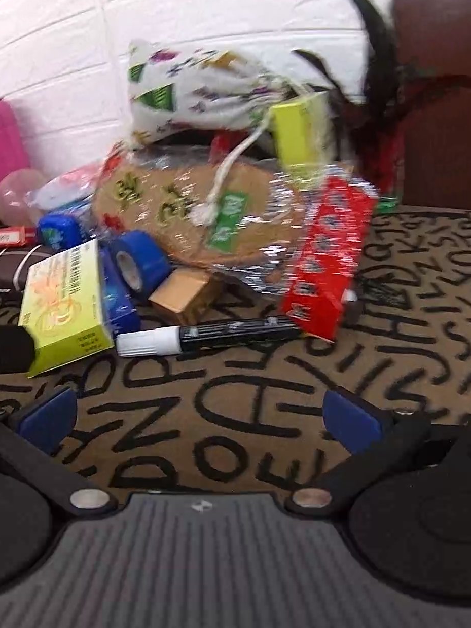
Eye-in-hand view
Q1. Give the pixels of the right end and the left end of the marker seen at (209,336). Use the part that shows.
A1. (303,323) and (116,347)

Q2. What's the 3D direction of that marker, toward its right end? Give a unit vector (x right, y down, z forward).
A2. (0.99, -0.13, 0.01)

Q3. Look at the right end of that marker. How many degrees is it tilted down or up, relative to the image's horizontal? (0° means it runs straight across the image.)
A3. up by 7°

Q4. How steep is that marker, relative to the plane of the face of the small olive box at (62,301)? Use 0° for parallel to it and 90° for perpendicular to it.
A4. 6°

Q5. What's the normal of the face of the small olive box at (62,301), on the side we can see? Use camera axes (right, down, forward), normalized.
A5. (-0.19, -0.71, -0.68)

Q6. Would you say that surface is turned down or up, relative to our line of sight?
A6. up

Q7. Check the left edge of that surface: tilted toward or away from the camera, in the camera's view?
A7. away

